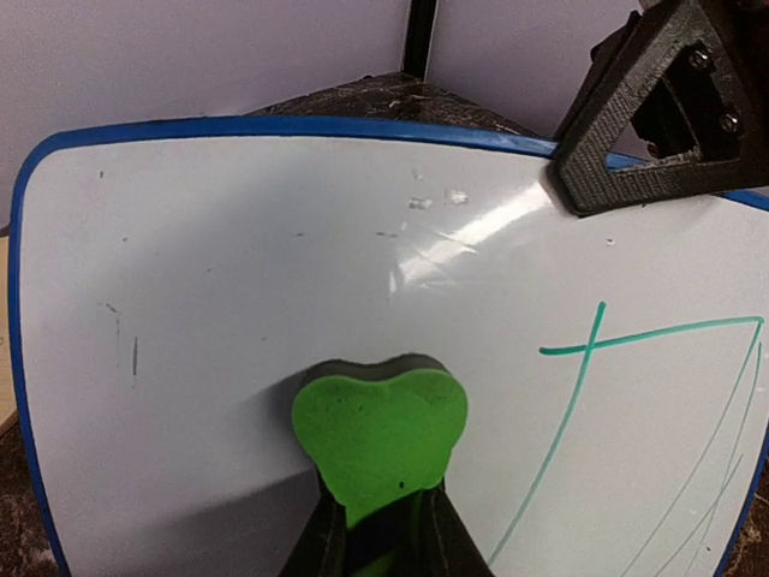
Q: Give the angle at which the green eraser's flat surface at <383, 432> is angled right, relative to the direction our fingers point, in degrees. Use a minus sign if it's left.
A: 5
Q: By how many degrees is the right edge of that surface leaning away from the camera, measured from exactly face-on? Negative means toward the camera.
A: 5
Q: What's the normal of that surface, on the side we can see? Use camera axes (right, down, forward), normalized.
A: (0.09, -0.10, -0.99)
